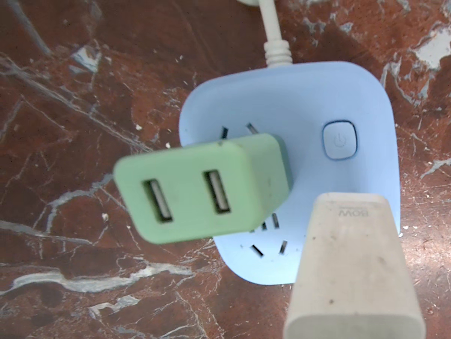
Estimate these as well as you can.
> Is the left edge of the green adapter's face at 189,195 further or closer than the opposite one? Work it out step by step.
Normal (right, down, forward): x=-0.41, y=0.19, z=-0.89
Result: further
